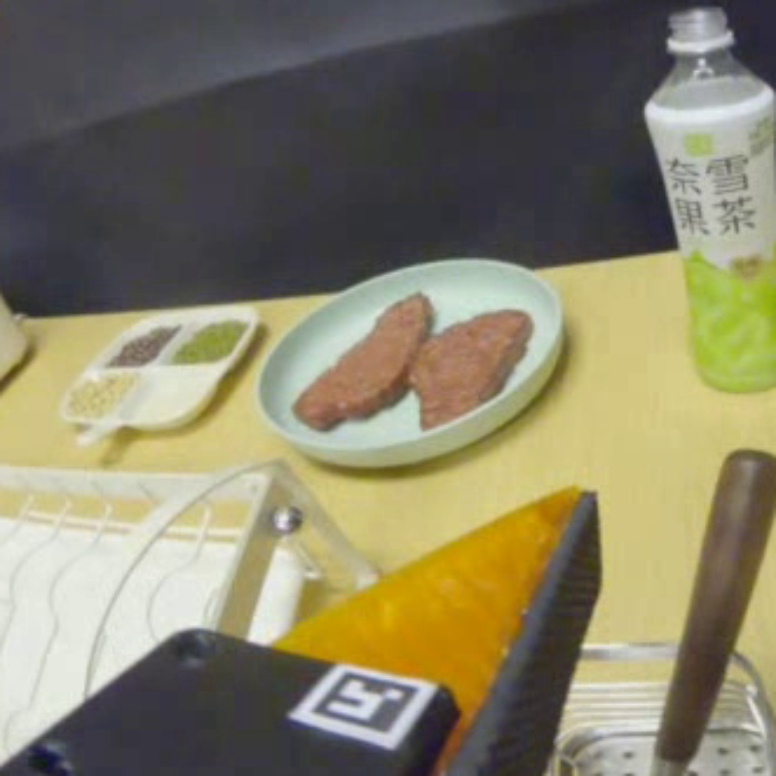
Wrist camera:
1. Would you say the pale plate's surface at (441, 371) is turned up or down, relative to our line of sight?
Up
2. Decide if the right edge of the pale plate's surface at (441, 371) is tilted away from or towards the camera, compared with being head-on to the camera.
Towards
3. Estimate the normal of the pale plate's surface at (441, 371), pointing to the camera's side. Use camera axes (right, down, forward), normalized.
x=-0.41, y=-0.75, z=-0.52
